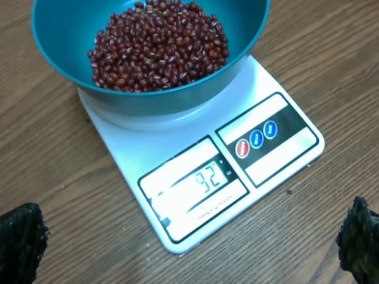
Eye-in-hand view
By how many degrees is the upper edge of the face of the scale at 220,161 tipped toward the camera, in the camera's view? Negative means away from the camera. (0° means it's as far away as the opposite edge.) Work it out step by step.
Normal (right, down, forward): x=-0.01, y=-0.31, z=-0.95
Result: -15
